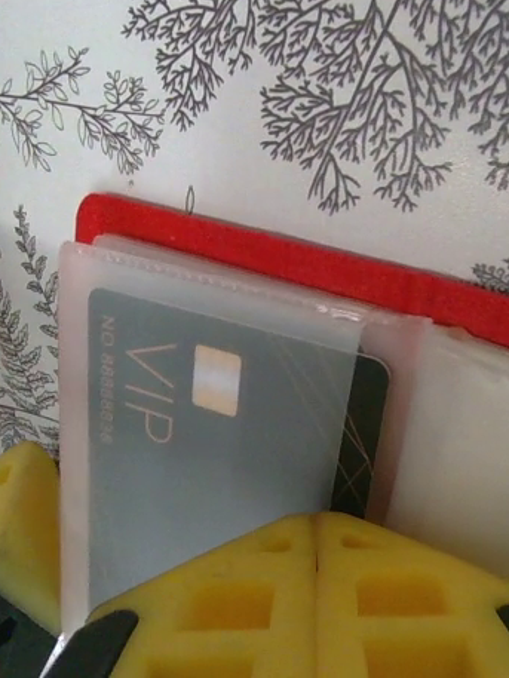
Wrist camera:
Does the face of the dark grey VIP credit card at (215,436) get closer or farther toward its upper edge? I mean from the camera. Closer
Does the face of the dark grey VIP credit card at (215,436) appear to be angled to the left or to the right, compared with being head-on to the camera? Left
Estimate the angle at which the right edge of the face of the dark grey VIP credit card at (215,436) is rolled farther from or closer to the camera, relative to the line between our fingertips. Closer by 27°
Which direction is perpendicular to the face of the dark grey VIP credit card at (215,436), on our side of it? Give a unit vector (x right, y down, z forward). x=-0.53, y=0.27, z=-0.81
